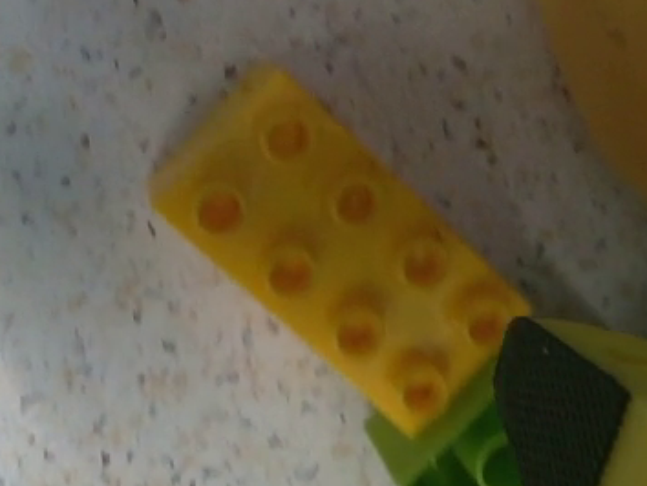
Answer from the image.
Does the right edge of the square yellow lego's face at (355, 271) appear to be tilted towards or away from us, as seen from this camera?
Away
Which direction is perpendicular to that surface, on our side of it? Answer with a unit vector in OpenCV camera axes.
x=0.27, y=0.34, z=-0.90
